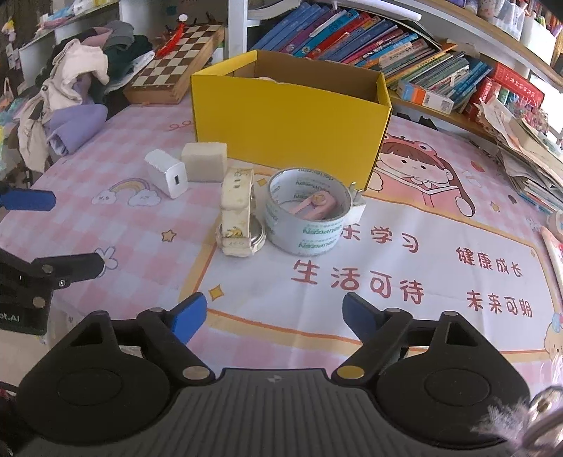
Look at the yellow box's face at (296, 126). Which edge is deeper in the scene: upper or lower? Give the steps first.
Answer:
Normal (right, down, forward): [-0.30, 0.70, -0.65]
Result: Lower
